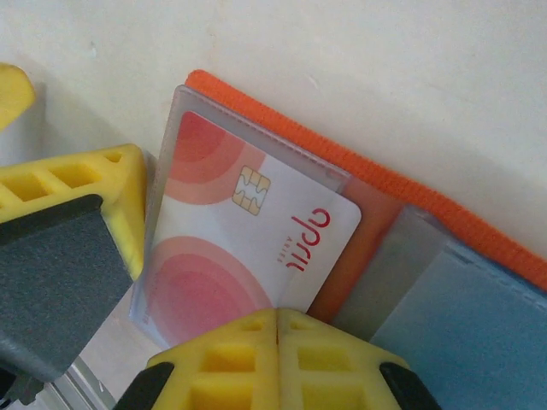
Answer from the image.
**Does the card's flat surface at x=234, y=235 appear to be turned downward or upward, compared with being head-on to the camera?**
down

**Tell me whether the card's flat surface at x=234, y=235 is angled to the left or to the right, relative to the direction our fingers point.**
left

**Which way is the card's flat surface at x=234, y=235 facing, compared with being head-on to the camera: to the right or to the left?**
left

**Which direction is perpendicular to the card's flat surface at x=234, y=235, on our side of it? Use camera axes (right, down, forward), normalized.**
[-0.48, 0.24, -0.85]

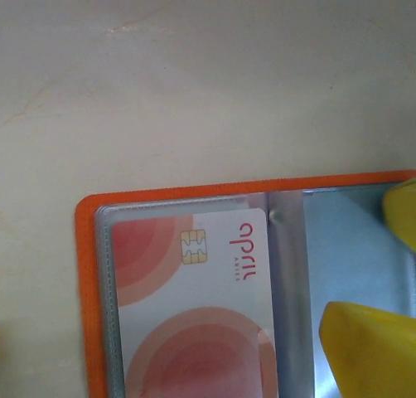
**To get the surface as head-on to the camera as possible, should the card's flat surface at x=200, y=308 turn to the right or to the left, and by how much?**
turn it left by 17 degrees

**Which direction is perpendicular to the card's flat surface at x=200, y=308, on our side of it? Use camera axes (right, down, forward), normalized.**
[0.31, -0.01, -0.95]

